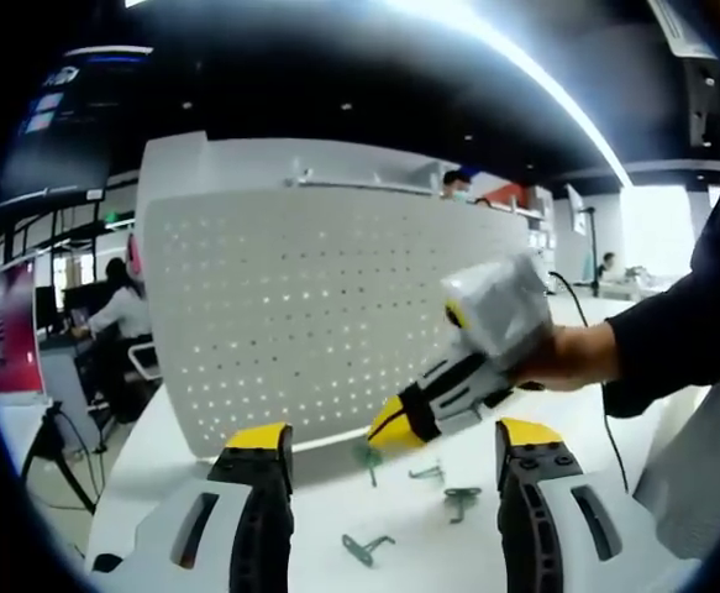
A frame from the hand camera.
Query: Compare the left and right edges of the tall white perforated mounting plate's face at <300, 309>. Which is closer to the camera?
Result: left
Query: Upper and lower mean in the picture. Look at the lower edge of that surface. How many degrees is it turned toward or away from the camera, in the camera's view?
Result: 8 deg away
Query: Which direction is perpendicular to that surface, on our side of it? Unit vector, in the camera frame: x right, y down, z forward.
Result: [0.38, 0.09, -0.92]
